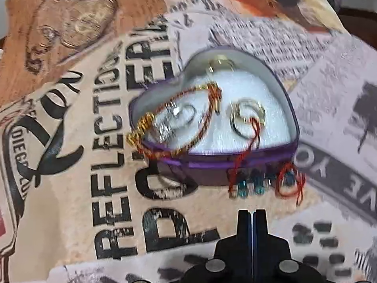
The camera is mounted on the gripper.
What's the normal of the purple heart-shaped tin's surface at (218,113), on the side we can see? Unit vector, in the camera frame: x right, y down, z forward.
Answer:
x=-0.01, y=-0.58, z=-0.82
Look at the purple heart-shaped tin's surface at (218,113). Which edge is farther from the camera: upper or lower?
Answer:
Upper.
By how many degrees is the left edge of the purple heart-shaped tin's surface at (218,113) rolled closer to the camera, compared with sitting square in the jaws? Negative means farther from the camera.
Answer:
11
